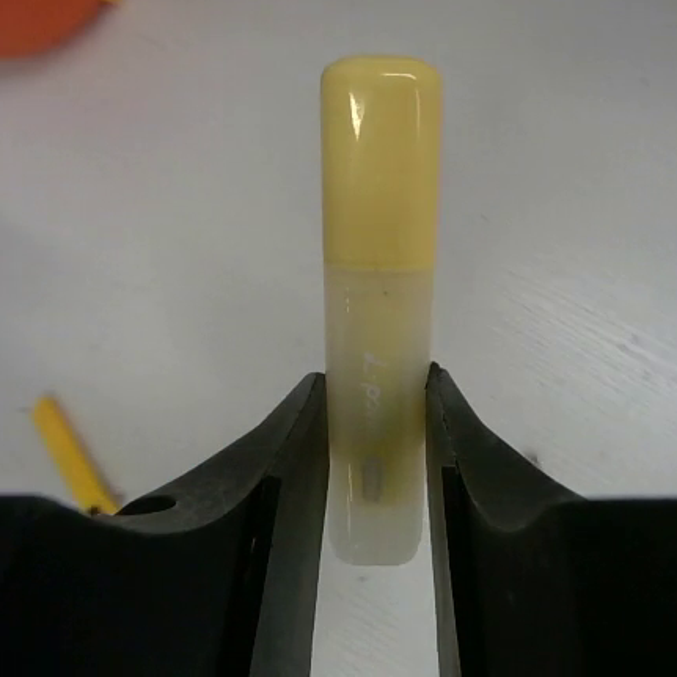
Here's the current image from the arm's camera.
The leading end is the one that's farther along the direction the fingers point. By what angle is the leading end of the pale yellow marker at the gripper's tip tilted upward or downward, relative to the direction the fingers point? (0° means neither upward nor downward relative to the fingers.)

Up by 58 degrees.

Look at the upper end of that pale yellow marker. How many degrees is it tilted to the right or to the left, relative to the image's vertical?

Left by 1 degree.

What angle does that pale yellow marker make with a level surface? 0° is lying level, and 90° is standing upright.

26 degrees.

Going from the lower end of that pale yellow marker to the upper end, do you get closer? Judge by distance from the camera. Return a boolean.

True

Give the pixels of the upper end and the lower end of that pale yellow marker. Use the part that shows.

[375, 56] and [380, 564]

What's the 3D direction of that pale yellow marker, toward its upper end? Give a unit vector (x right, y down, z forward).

(-0.03, -0.93, -0.37)

